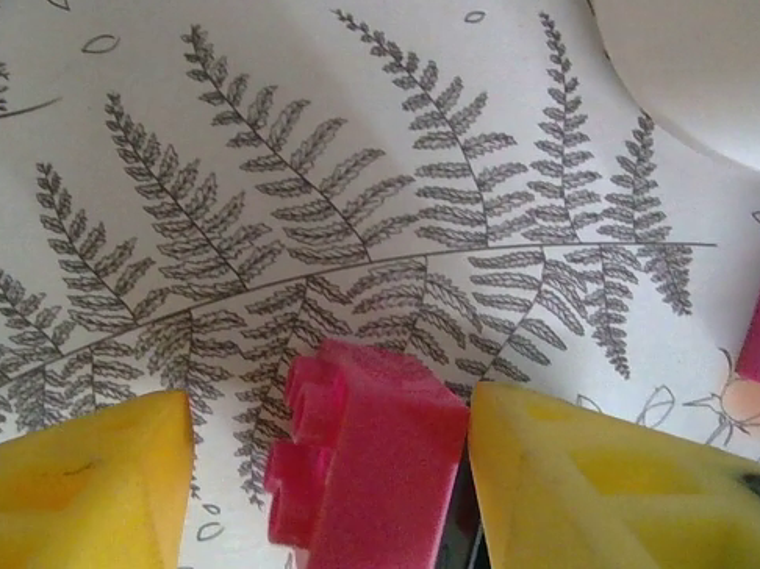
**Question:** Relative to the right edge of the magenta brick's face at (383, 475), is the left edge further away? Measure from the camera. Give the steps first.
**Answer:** Normal (right, down, forward): x=0.20, y=0.10, z=-0.97
Result: No

